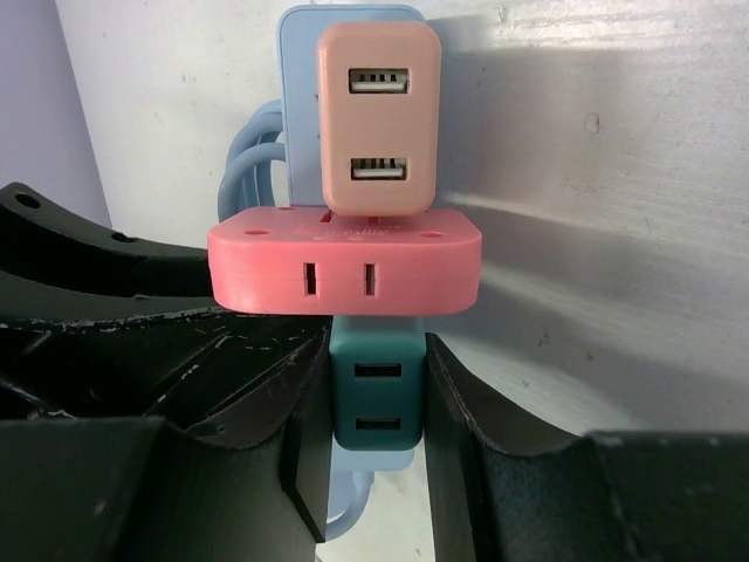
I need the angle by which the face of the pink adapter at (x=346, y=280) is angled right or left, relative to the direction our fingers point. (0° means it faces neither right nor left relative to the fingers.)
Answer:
Right by 1 deg.
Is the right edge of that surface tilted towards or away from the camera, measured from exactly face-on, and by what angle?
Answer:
Towards the camera by 4 deg.
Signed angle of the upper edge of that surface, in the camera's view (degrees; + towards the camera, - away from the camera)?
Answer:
16
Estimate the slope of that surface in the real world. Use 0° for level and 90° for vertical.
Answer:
49 deg.
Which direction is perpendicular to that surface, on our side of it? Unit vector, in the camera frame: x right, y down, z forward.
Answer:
x=-0.01, y=0.27, z=-0.96
